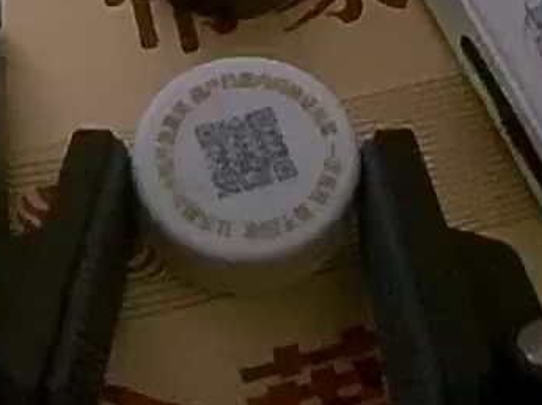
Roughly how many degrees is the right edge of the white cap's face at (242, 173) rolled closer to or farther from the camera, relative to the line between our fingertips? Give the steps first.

Normal (right, down, forward): (0.04, -0.36, -0.93)
Line between the fingertips: (1.00, 0.00, 0.03)
Result: 0°

